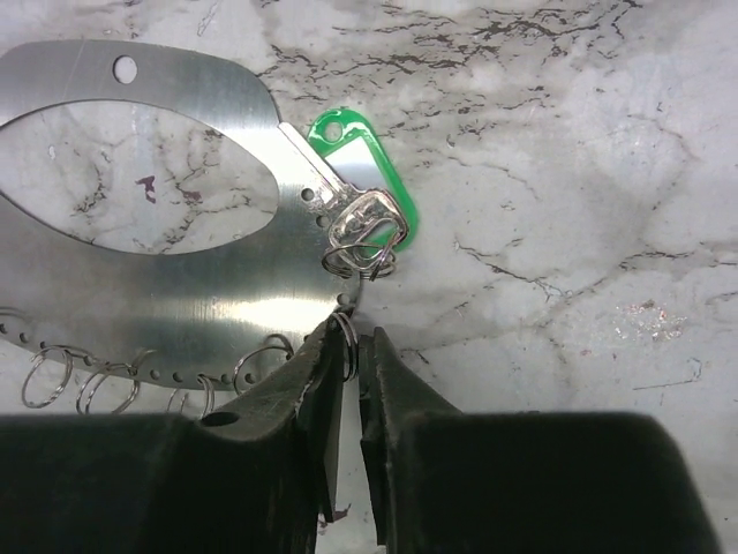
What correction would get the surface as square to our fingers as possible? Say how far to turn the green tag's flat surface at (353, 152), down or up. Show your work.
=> Normal (right, down, forward): (-0.19, 0.18, -0.96)
Fingers: (0.00, -0.76, 0.65)
Result: Turn it down by 39 degrees
